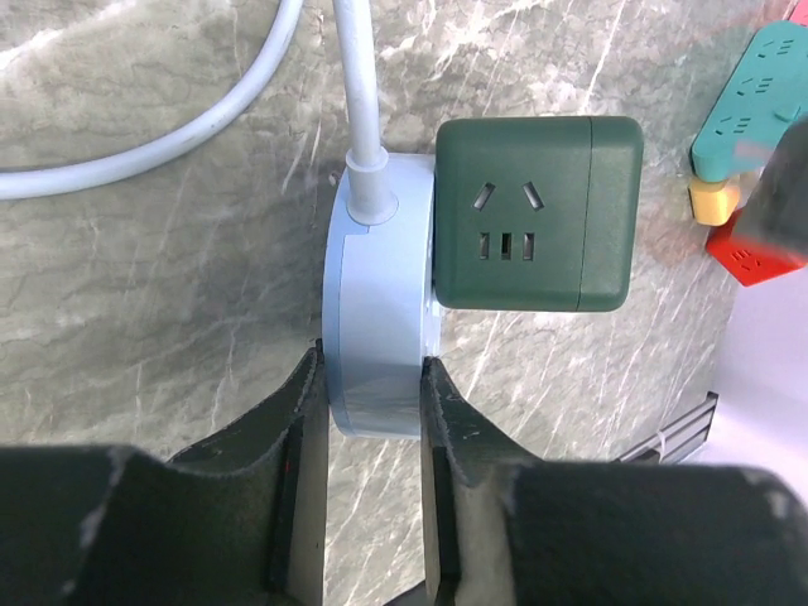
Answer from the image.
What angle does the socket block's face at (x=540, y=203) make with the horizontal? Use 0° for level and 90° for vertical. 46°
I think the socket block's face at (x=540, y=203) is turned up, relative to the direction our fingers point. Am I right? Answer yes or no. Yes
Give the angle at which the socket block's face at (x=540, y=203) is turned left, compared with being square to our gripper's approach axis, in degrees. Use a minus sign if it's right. 6
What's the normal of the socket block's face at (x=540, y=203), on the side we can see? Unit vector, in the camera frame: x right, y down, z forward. (-0.09, 0.19, -0.98)
